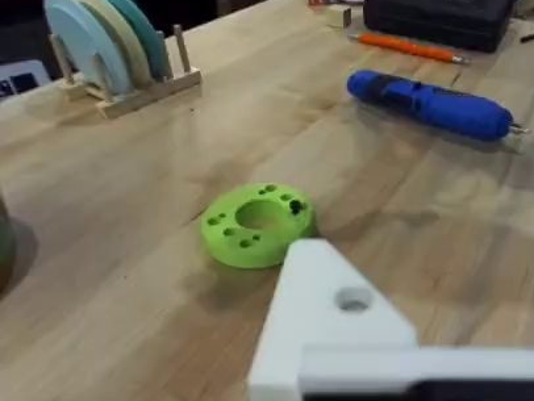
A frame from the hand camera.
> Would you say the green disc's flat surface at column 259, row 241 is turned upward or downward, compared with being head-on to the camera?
Up
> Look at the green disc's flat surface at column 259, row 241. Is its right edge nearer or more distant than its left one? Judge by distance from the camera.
Nearer
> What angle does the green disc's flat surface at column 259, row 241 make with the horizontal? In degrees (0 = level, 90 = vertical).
1 degree
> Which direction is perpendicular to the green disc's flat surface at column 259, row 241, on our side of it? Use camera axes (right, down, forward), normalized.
[-0.10, -0.77, -0.63]
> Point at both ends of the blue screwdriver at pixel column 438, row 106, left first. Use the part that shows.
column 348, row 80 and column 527, row 133
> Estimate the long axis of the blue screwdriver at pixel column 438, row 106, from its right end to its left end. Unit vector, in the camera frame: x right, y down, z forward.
[-0.73, -0.34, 0.59]
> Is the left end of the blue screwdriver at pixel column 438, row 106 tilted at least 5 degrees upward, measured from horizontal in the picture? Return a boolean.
True
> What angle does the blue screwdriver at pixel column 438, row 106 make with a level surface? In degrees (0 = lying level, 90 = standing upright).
2 degrees
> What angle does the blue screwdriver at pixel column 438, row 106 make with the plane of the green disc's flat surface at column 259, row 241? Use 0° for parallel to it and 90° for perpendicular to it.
2 degrees
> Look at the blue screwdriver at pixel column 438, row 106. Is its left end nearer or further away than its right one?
Further away
